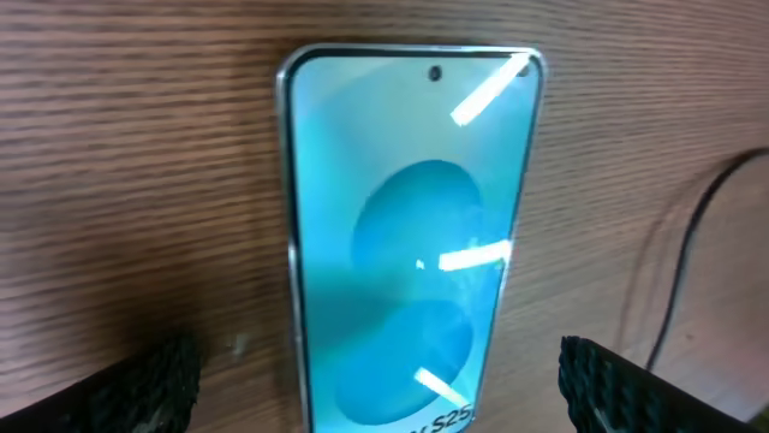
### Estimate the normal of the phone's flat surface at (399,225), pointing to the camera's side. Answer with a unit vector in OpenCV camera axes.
x=0.44, y=0.39, z=-0.81

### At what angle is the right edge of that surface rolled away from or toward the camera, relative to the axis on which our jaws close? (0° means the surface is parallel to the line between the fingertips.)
26° away

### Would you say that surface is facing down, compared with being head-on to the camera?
yes

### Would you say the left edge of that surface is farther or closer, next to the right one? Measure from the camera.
closer

